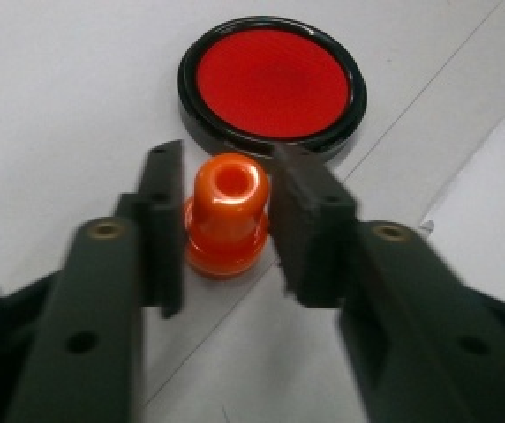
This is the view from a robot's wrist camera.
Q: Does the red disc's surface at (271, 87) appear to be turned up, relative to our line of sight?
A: yes
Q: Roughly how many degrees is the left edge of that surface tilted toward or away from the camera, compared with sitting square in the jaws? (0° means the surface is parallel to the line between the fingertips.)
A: toward the camera by 2°
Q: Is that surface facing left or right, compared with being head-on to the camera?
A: right
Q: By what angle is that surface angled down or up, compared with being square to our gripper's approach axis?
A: up by 44°
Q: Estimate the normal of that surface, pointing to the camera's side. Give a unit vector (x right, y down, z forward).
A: (0.15, -0.45, -0.88)
